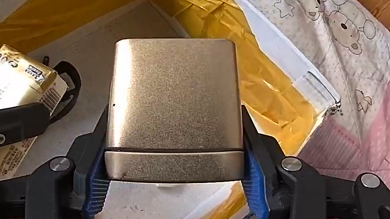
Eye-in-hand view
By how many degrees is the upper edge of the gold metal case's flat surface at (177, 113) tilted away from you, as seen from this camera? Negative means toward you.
11

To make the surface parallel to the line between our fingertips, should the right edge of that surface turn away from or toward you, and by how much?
Turn it away from me by 3°

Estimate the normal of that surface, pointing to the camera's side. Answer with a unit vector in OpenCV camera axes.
[0.01, -0.20, -0.98]

